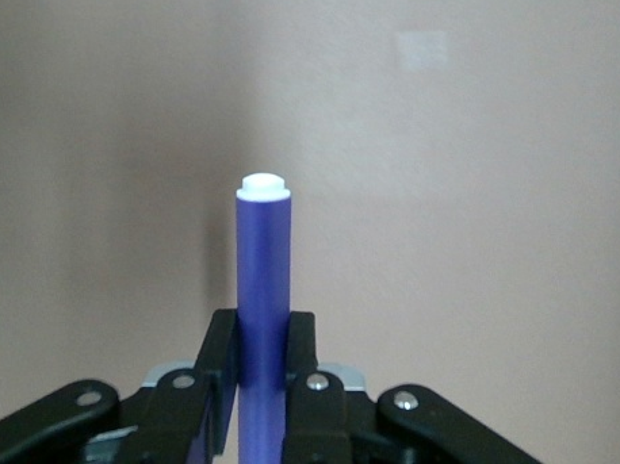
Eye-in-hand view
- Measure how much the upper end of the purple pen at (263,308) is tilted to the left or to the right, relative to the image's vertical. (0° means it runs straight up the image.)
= to the right by 1°
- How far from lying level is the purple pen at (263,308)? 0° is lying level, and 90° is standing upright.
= 1°
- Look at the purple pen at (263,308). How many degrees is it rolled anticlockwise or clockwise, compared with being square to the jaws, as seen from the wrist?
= clockwise by 2°
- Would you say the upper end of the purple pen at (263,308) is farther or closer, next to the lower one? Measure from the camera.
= closer
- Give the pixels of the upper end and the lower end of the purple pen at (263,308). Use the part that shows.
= (265,173) and (261,463)
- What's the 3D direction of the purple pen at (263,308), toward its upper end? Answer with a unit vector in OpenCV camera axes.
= x=0.02, y=-0.97, z=-0.25
